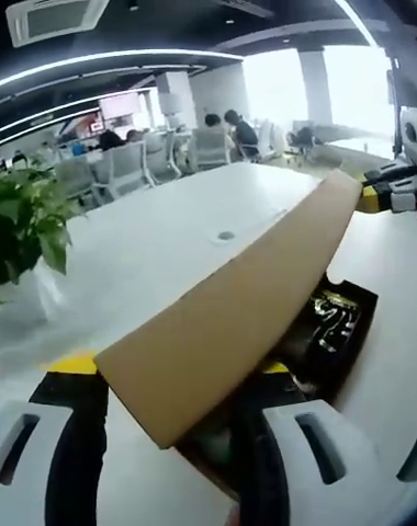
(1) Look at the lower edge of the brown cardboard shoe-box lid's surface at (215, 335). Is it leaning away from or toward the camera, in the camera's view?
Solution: toward
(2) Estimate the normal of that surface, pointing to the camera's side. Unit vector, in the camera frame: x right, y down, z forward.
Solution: [0.11, -0.62, -0.78]
